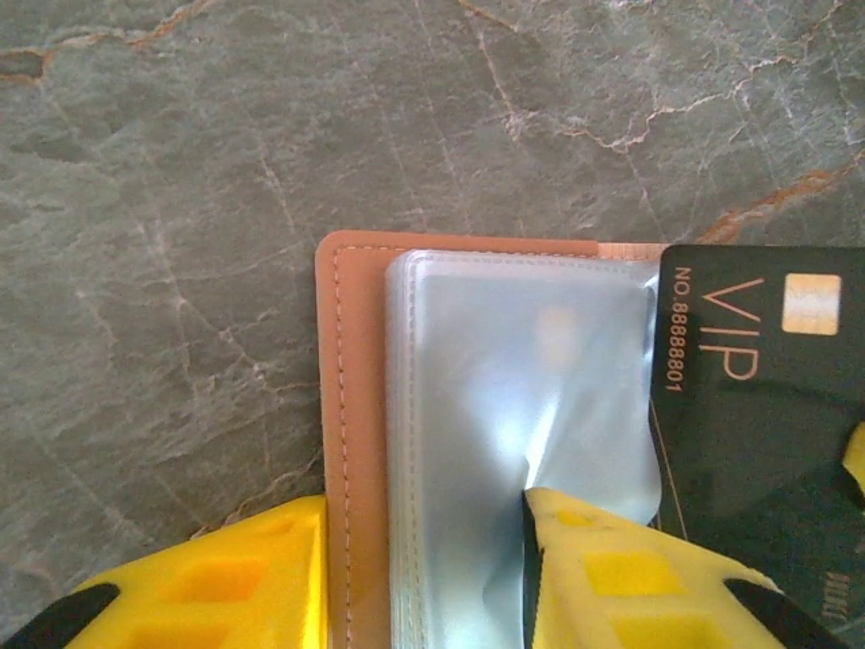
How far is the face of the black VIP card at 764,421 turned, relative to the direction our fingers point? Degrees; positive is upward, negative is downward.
26

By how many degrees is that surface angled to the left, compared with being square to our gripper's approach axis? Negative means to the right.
17

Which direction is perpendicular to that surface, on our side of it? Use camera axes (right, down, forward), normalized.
[-0.27, -0.01, -0.96]

